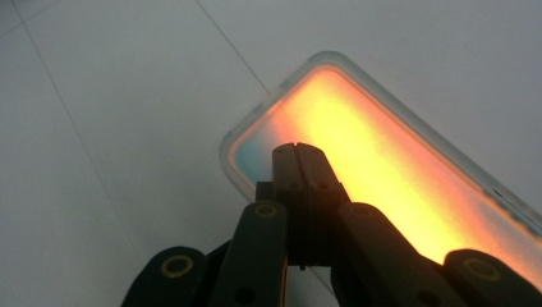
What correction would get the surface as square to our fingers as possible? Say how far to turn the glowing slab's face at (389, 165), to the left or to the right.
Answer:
turn it 9 deg right
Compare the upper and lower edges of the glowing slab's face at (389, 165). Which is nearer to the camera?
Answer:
lower
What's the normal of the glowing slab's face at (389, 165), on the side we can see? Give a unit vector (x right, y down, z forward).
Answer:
[-0.12, -0.24, -0.96]
